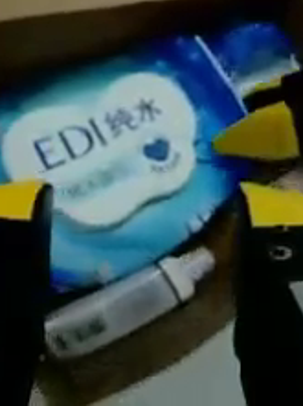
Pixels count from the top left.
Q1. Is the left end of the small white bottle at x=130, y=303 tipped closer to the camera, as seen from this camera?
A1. yes

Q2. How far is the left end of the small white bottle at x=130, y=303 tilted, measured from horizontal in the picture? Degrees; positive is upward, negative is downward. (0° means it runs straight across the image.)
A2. -25

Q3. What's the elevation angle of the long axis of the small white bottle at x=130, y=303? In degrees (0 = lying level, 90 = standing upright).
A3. 2°

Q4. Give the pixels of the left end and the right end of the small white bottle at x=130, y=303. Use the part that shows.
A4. x=41, y=339 and x=215, y=257

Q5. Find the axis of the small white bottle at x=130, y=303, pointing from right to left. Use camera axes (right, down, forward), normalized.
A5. [-0.79, 0.34, -0.52]

